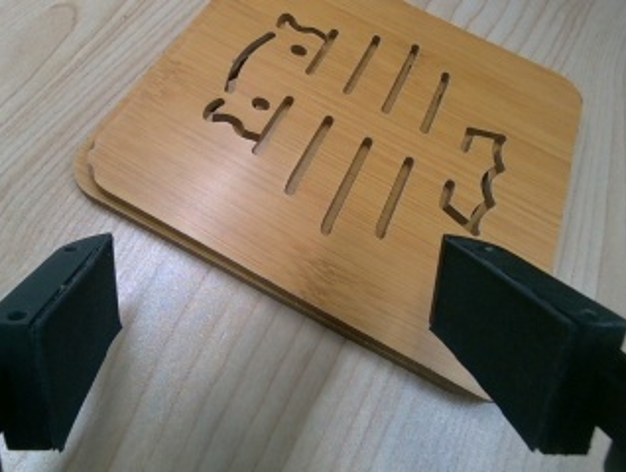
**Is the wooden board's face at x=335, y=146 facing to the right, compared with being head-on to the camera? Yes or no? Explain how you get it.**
Normal (right, down, forward): [0.29, -0.41, -0.87]
Result: Yes.

